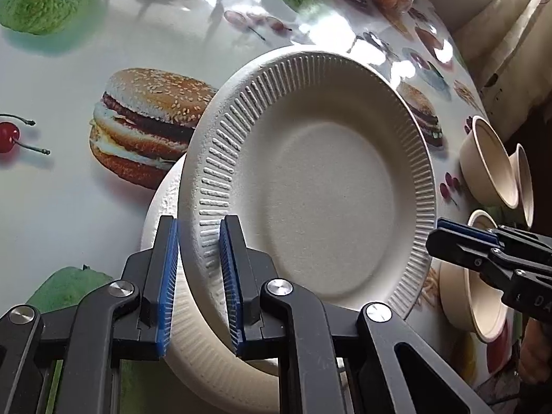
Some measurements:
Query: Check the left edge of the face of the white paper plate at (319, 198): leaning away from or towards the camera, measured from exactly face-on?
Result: towards the camera
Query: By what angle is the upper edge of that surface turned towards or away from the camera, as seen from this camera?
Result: 7° away from the camera
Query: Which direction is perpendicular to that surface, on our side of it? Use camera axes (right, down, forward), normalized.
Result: (0.55, -0.07, -0.83)
